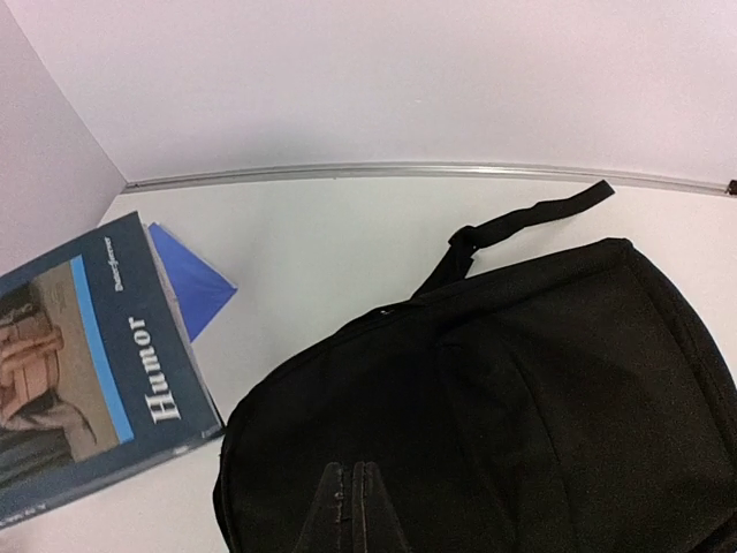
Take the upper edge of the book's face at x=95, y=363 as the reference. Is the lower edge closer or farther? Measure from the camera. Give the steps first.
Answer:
Normal (right, down, forward): x=0.20, y=-0.51, z=-0.84
Result: closer
